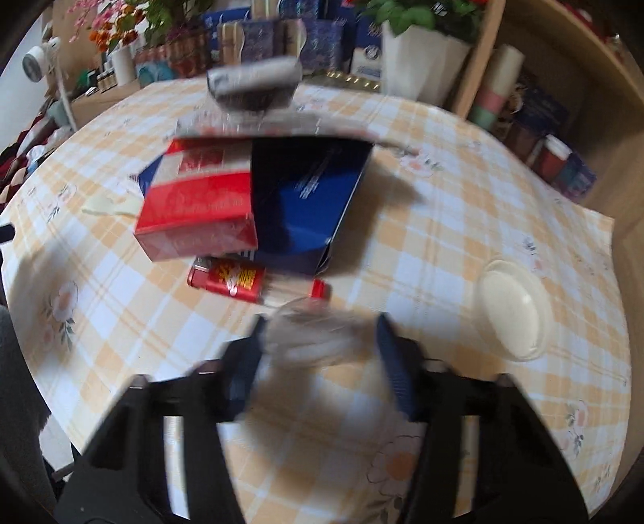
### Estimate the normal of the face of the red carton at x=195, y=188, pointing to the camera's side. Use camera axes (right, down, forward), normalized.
(0.09, -0.53, -0.84)

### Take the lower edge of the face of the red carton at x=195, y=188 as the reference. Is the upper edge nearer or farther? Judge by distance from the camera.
farther

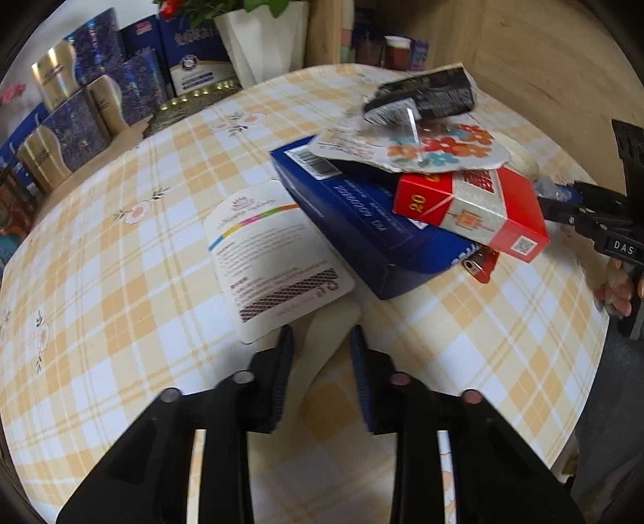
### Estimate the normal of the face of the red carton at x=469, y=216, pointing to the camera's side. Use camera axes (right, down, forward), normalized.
(-0.35, 0.78, -0.52)

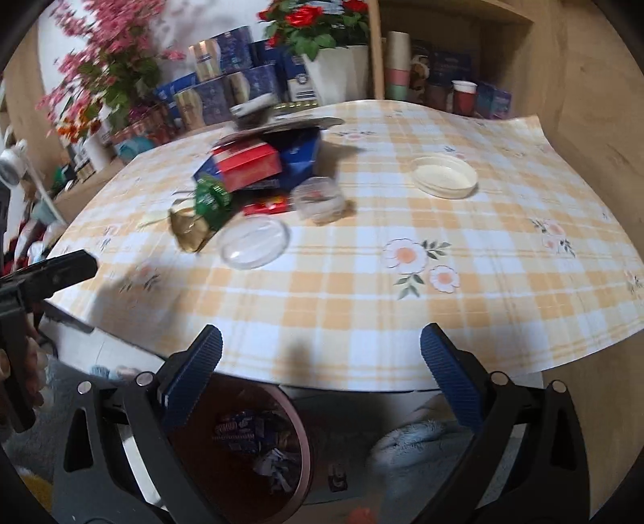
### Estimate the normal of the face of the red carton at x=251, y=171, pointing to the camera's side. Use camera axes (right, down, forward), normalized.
(0.44, 0.57, -0.69)

